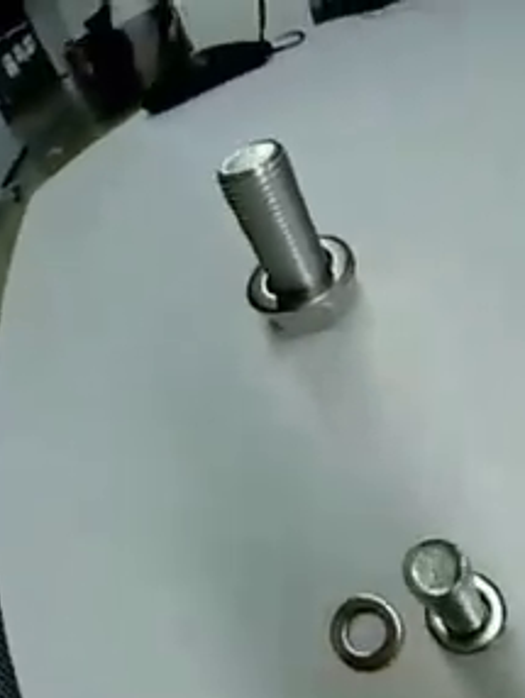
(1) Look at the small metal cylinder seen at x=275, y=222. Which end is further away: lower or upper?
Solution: lower
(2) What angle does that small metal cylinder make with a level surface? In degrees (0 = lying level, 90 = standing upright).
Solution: 88 degrees
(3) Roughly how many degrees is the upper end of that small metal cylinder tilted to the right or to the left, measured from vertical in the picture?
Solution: left by 27 degrees
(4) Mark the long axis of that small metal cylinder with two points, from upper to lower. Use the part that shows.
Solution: x=238, y=149 and x=313, y=296
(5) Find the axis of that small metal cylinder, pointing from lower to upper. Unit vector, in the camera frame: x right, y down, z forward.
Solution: [-0.44, -0.58, -0.69]
